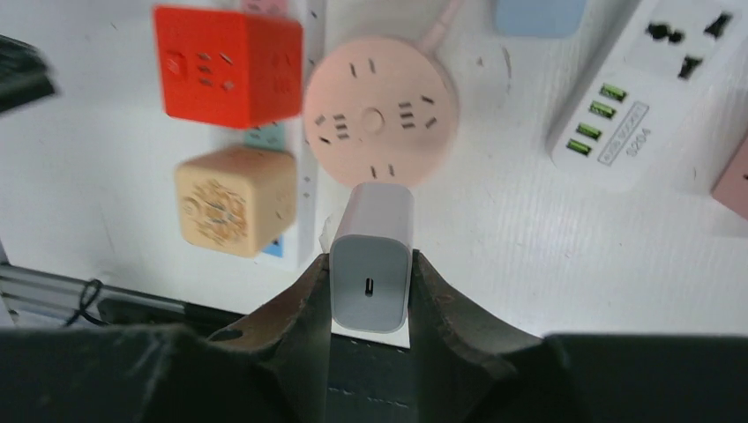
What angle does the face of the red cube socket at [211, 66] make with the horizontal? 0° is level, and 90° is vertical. 1°
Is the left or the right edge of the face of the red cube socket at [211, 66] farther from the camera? the left edge
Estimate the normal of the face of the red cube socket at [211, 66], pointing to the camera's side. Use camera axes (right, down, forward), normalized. [-0.31, 0.33, -0.89]
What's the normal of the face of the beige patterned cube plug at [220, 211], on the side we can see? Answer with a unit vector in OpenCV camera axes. [-0.27, 0.34, -0.90]
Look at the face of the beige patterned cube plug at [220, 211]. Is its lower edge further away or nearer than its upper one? further away
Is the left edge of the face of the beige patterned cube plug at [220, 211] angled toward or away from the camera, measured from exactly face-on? away
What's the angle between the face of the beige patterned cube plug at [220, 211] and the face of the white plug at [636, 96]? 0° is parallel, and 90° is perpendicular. 4°
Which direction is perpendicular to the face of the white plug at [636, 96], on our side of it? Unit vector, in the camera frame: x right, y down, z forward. [-0.34, 0.33, -0.88]
